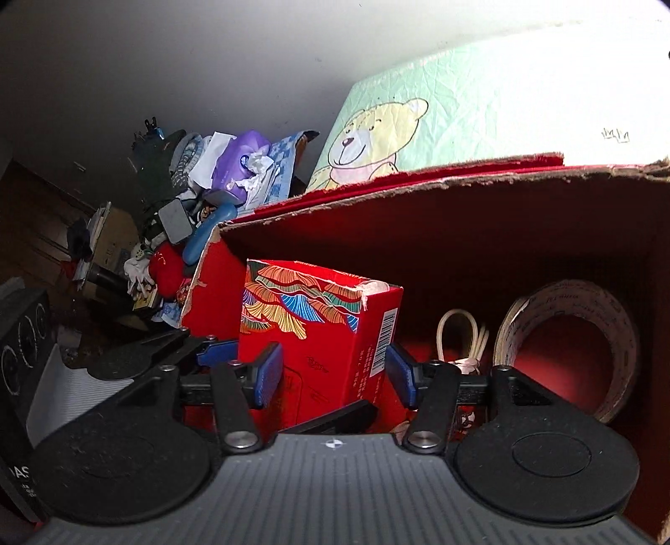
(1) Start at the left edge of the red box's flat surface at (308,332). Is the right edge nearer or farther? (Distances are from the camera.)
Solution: nearer
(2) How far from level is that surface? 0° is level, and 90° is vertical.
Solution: 21 degrees
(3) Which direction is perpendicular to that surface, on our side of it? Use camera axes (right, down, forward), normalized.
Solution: x=-0.61, y=-0.04, z=-0.79
